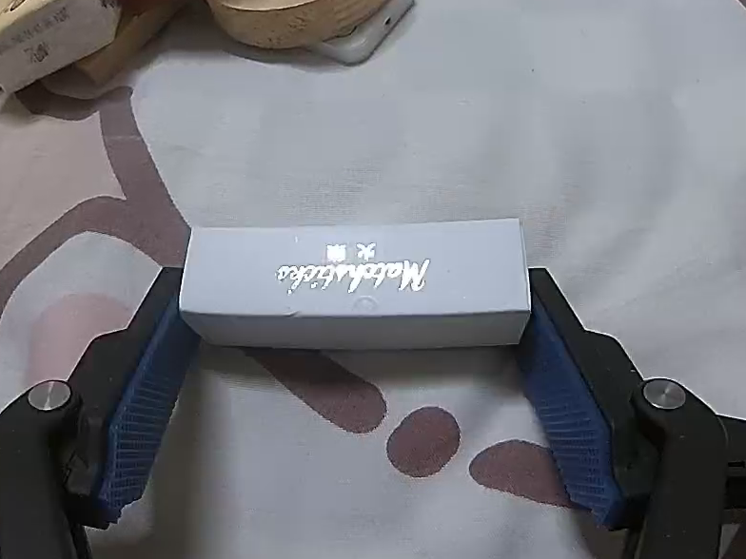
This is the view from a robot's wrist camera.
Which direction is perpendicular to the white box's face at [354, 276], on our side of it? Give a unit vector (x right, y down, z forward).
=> [-0.10, -0.39, -0.91]
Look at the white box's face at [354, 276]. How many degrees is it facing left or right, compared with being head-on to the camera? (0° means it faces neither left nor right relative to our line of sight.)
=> Left by 8°.
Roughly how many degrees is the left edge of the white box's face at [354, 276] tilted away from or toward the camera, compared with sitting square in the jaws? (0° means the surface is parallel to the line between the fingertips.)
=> Away by 7°.
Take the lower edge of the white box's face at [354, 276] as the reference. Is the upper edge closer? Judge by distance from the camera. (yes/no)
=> No.
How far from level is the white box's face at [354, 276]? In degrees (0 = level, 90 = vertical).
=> 7°.
